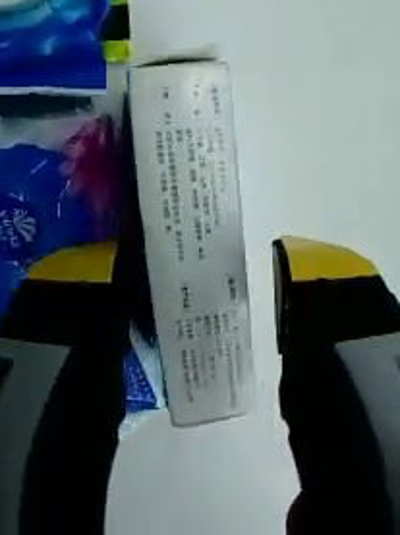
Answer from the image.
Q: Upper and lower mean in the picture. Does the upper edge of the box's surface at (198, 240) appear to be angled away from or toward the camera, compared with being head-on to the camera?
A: Toward the camera.
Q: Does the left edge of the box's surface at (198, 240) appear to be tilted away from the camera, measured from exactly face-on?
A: No.
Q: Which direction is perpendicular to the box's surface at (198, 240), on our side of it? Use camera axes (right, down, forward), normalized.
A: [0.21, 0.34, -0.92]
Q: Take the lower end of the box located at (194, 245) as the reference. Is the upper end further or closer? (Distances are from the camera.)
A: Closer.
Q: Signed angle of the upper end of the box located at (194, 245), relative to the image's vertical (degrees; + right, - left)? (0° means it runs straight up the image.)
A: -7
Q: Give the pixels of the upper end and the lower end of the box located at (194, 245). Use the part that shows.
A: (175, 62) and (216, 423)
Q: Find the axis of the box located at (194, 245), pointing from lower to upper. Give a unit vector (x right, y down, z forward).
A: [-0.10, -0.93, -0.37]
